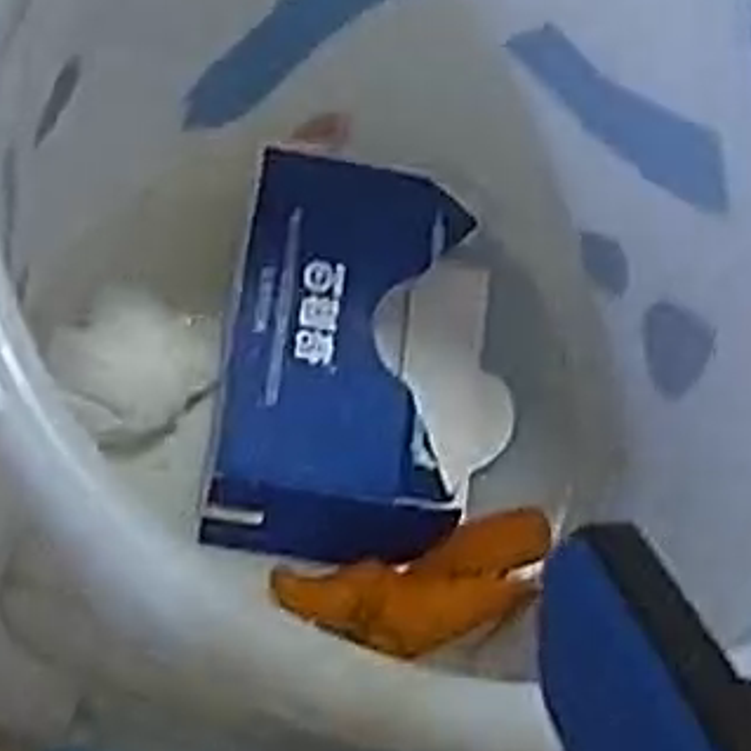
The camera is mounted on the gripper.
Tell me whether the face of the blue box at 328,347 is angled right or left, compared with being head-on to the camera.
Right
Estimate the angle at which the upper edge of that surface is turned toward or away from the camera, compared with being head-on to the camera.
18° away
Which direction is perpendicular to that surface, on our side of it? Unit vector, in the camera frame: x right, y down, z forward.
(0.28, -0.29, -0.91)
